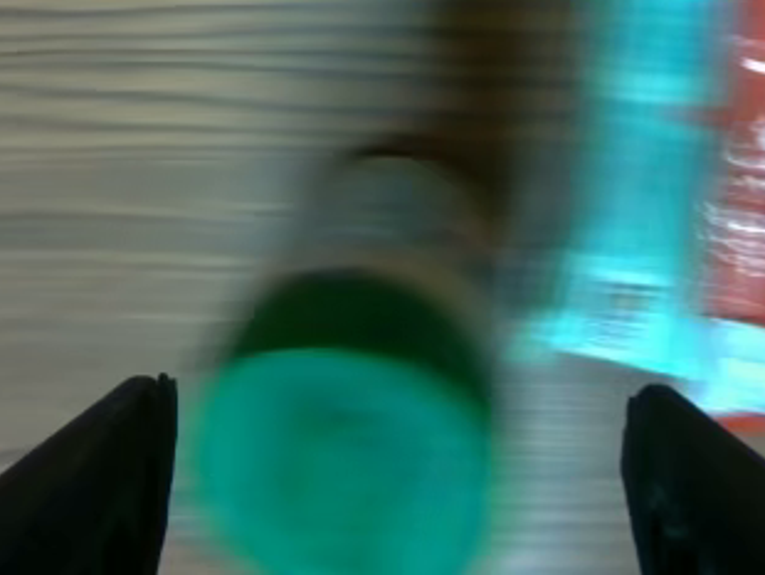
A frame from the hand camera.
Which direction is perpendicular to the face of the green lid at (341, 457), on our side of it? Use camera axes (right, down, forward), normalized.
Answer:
[-0.17, 0.35, -0.92]
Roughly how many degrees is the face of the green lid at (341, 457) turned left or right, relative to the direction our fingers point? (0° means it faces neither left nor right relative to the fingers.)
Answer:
8 degrees left
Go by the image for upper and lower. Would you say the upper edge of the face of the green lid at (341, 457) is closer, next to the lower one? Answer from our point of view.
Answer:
yes
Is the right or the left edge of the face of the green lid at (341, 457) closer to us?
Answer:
the right edge
